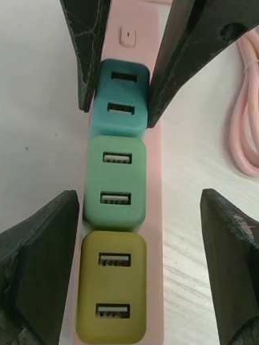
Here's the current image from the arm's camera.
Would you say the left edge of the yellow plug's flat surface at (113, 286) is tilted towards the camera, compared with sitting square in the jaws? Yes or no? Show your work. Normal (right, down, forward): (0.13, -0.35, -0.93)
Line between the fingertips: (1.00, -0.01, -0.04)
Result: yes
